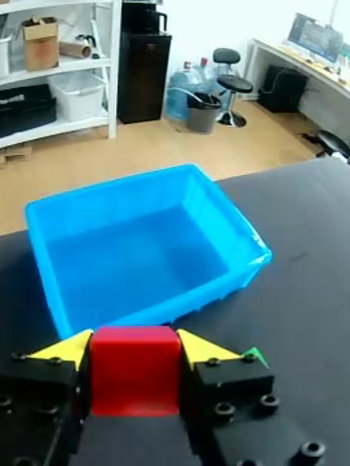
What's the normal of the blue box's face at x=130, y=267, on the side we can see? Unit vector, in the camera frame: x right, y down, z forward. (0.20, -0.62, -0.76)
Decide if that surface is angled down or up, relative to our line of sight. up
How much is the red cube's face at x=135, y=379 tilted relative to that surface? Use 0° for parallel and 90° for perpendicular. 36 degrees
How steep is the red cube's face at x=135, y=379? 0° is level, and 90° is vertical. 36 degrees
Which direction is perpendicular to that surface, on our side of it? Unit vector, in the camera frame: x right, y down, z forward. (0.12, -0.06, -0.99)
